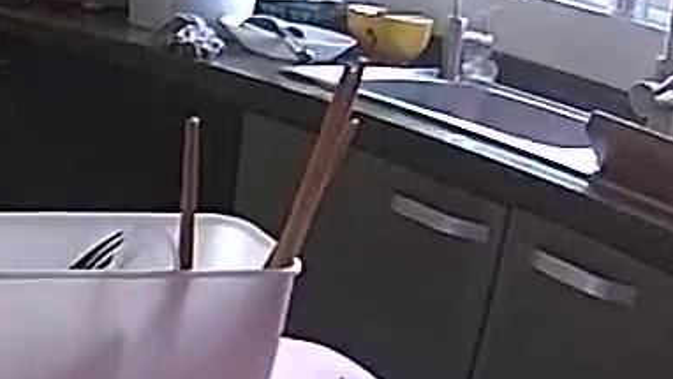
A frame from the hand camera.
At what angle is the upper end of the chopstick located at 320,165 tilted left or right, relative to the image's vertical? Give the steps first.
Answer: Ends: upper 359,57; lower 278,271
Result: 21° right.
